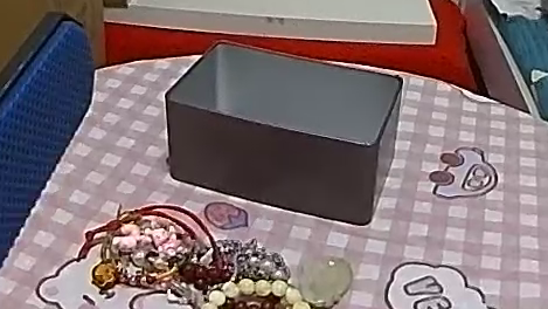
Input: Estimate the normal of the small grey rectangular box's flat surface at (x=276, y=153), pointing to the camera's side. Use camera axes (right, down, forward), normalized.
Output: [-0.33, 0.54, -0.78]
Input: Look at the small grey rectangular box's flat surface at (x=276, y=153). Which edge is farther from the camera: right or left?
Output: Left
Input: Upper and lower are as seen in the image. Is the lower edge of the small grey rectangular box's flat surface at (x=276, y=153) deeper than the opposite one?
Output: Yes
